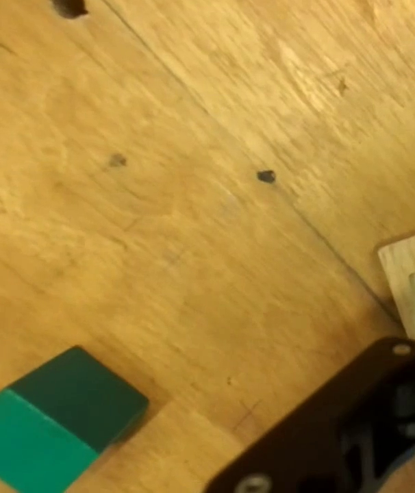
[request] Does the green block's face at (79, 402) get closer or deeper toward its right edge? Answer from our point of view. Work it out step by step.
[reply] Normal (right, down, forward): [0.60, -0.70, -0.40]
Result: deeper
